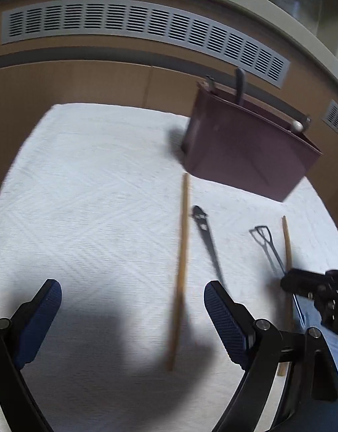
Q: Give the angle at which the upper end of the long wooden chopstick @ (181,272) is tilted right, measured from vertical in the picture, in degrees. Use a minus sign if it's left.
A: 5
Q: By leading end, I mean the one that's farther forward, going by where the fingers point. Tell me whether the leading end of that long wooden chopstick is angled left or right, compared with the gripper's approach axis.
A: right
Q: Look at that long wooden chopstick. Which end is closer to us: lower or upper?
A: lower
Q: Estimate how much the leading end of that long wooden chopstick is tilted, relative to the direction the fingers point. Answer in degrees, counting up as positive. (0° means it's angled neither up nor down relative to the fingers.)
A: 36
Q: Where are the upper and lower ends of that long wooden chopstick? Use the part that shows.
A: (185,173) and (168,370)
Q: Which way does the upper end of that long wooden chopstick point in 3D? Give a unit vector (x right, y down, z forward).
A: [0.08, -0.74, 0.67]
